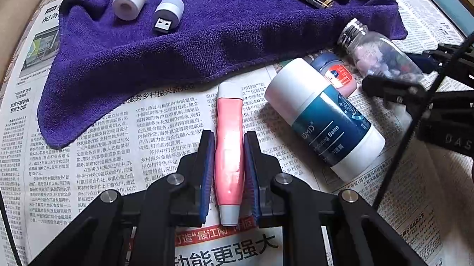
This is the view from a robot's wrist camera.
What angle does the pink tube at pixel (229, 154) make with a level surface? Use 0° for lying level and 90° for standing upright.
2 degrees

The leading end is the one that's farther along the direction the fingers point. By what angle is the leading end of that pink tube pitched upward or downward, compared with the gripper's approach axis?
Upward by 41 degrees

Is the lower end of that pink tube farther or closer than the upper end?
Closer

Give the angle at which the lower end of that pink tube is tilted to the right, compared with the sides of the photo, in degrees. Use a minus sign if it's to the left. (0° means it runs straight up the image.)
0

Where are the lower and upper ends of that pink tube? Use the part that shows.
(229, 225) and (228, 81)

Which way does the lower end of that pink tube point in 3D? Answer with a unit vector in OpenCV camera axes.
[0.02, 0.93, -0.36]

